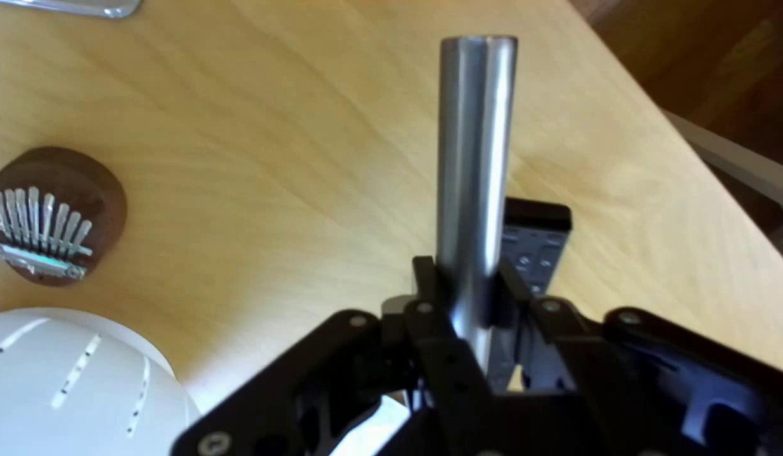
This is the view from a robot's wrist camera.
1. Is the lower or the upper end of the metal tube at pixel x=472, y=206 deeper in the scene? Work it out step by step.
Ends: lower x=467, y=369; upper x=476, y=36
Axis, upper to lower (right, down, forward): x=0.04, y=0.93, z=0.38
Result: the lower end
